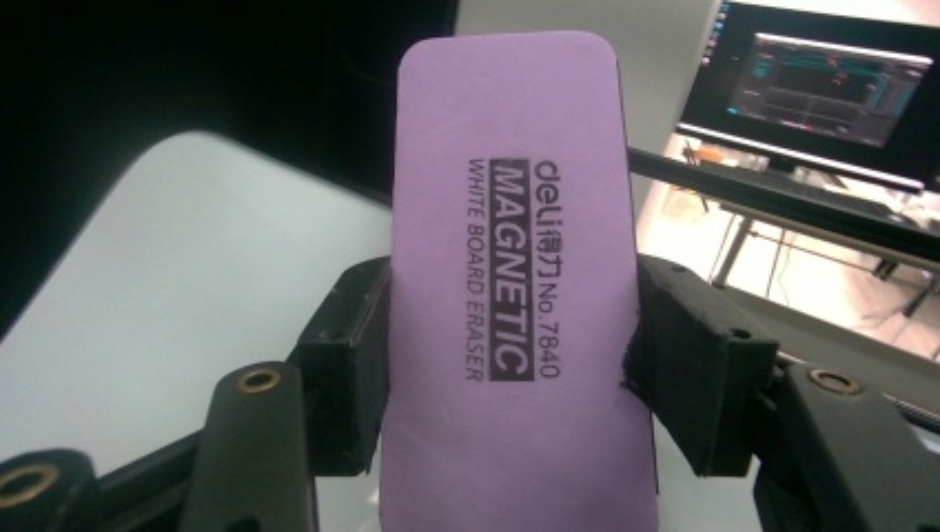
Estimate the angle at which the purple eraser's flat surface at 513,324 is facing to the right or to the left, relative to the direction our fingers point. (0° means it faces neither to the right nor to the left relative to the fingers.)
left by 3 deg
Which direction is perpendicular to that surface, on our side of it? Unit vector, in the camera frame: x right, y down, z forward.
[-0.04, -0.12, -0.99]
